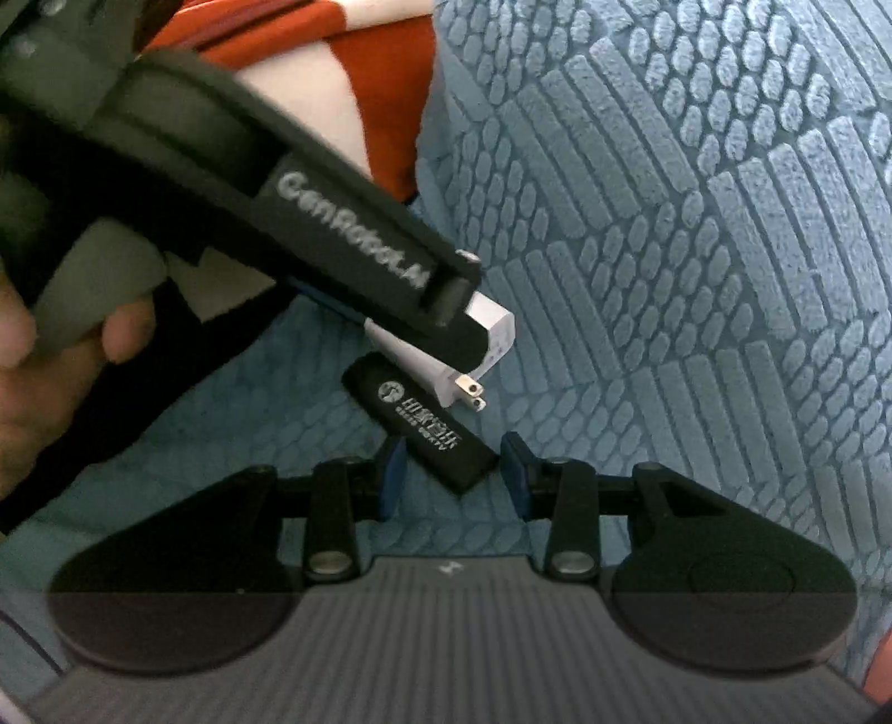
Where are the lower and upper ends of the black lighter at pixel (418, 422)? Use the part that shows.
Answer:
(479, 483) and (357, 359)
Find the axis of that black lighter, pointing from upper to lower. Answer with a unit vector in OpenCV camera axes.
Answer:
(0.66, 0.58, -0.48)
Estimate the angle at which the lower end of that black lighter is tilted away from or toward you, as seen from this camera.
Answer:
toward by 27°
